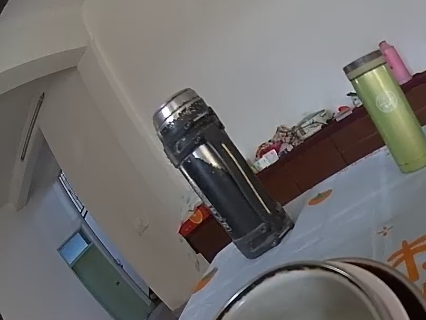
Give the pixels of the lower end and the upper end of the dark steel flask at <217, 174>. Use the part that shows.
<272, 248> and <168, 99>
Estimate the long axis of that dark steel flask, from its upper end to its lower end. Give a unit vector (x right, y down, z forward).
[0.60, 0.80, -0.06]
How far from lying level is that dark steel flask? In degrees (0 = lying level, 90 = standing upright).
89°
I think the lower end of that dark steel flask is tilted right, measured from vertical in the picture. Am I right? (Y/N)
Y
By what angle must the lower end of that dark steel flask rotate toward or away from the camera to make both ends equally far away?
Turn it away from the camera by 1°
